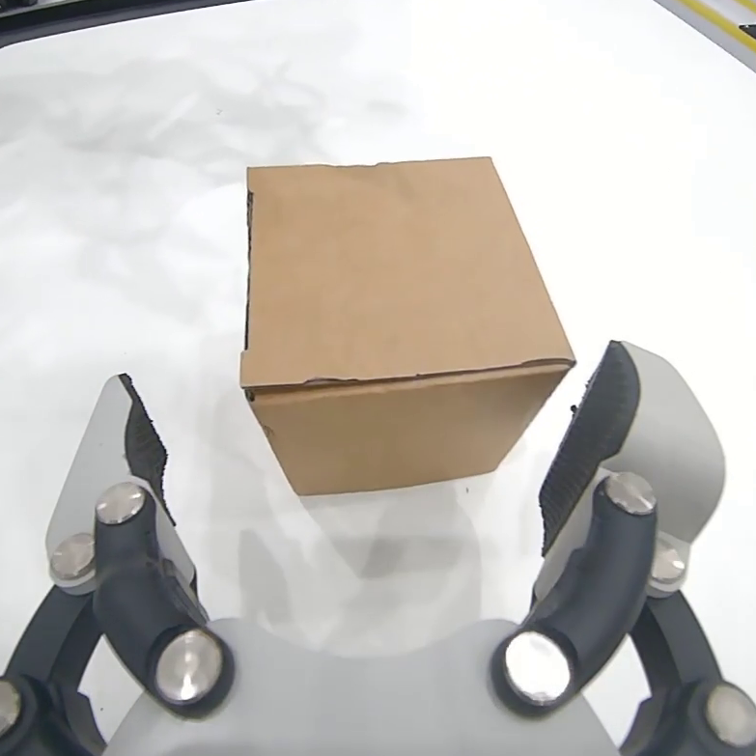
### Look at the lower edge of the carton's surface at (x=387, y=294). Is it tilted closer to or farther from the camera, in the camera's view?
Closer to the camera

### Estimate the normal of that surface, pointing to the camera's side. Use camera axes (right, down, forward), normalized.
[0.01, -0.43, -0.90]

